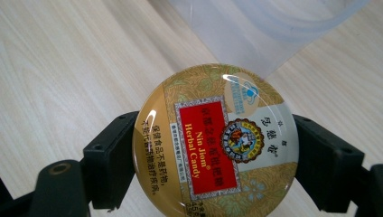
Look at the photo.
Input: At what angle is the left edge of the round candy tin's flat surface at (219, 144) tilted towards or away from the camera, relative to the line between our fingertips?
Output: 1° away
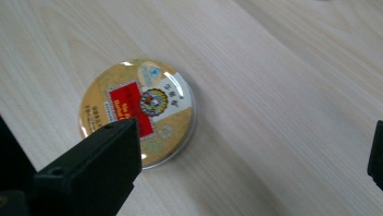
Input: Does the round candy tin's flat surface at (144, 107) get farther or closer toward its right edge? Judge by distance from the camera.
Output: closer
